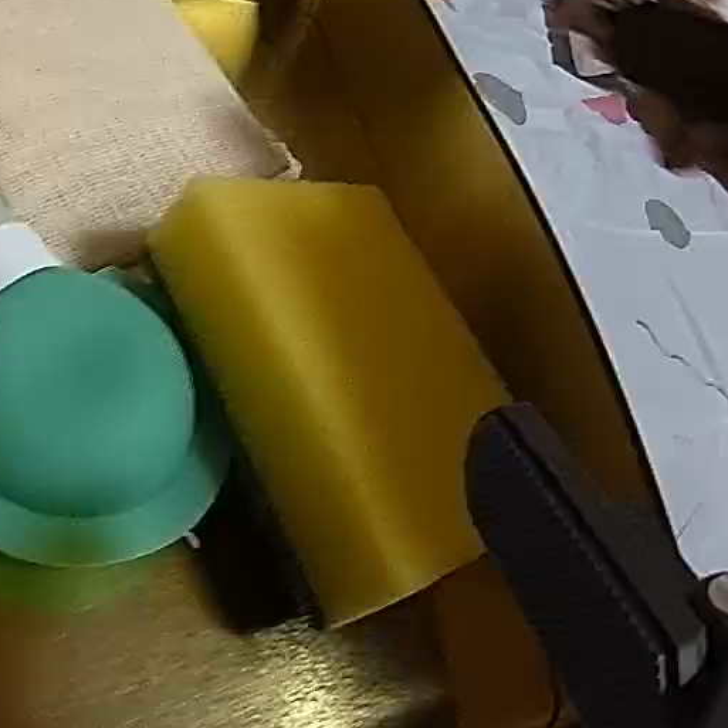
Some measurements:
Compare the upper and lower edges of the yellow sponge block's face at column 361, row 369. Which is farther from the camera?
upper

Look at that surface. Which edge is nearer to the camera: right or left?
left

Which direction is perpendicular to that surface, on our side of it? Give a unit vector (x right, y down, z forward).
(0.60, -0.52, -0.61)

